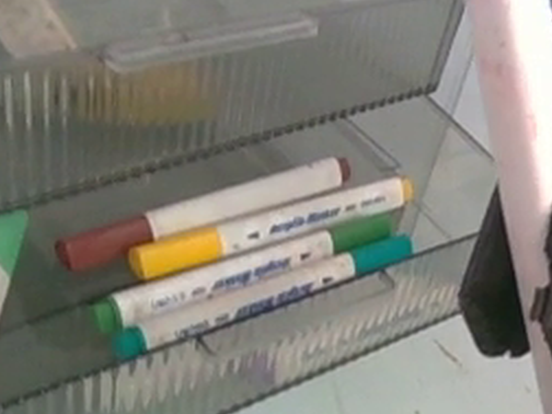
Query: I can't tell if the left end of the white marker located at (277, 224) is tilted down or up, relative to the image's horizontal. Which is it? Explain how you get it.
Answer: Ends: left (130, 267); right (412, 185)
Result: down
